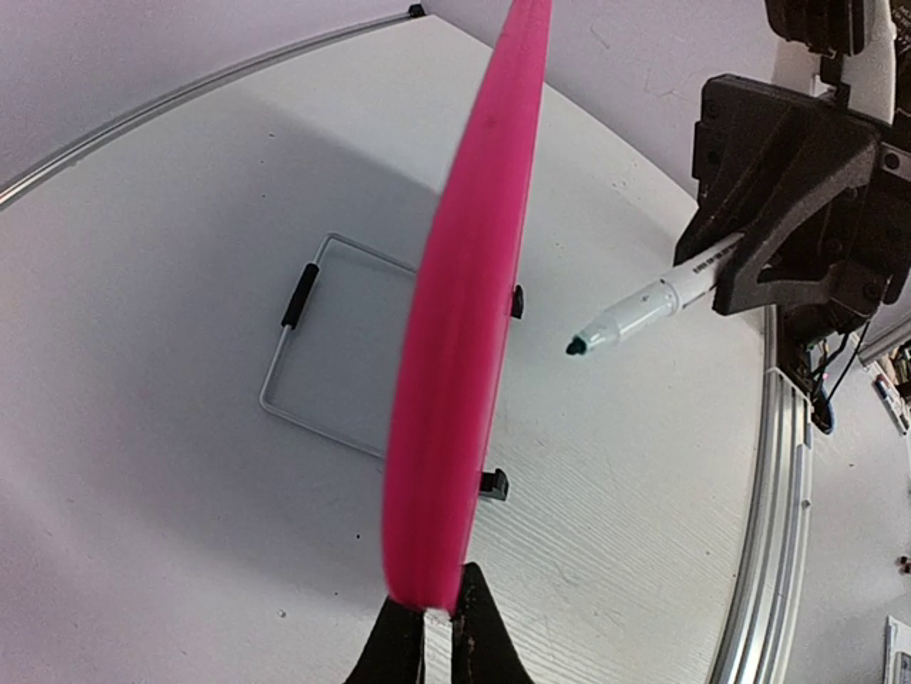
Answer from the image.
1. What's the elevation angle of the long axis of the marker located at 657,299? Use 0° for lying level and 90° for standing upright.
14 degrees
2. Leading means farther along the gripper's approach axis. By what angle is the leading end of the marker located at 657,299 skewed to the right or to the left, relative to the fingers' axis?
to the right by 60 degrees
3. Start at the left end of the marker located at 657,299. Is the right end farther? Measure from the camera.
yes
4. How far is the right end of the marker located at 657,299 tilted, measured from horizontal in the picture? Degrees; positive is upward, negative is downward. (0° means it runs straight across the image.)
32
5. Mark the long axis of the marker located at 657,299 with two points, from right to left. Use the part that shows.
746,243 and 568,354
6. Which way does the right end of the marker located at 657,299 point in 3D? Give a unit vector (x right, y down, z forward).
x=0.84, y=-0.42, z=0.35
